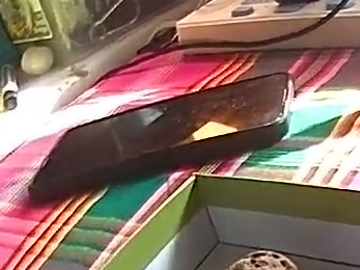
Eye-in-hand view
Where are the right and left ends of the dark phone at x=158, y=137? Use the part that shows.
x=296, y=106 and x=24, y=176
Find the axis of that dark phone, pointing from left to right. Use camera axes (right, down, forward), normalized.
(0.93, -0.20, -0.32)
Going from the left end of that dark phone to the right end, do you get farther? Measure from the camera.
no
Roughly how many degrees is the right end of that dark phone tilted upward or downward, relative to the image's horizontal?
up by 15°
